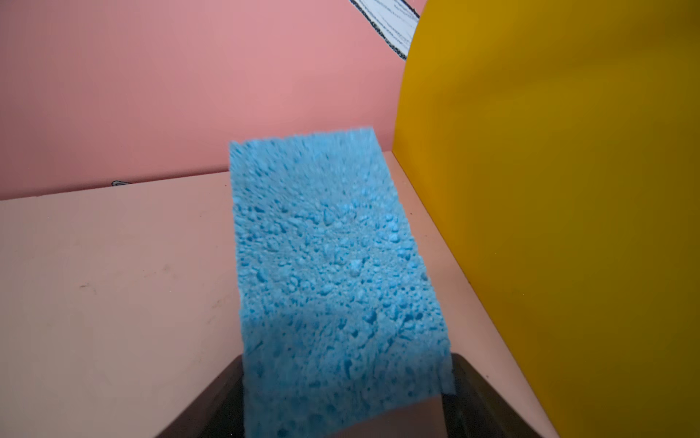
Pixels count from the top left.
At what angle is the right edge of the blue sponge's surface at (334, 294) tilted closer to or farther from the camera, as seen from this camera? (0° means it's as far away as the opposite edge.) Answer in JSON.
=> {"direction": "farther", "degrees": 2}
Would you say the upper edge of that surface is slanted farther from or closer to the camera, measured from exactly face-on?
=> Farther.
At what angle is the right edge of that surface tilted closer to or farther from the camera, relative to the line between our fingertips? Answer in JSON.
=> {"direction": "farther", "degrees": 4}
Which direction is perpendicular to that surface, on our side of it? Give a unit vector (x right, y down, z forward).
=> x=0.08, y=-0.55, z=-0.83
